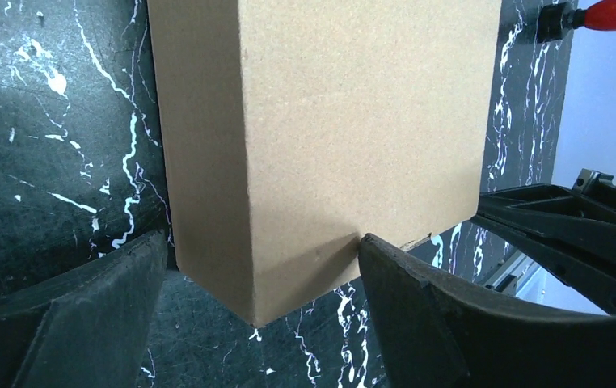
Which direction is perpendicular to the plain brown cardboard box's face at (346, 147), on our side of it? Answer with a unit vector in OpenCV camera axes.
[0.69, 0.16, -0.71]
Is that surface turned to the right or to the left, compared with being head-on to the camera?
right
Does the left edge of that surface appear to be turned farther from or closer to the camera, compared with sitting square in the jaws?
closer
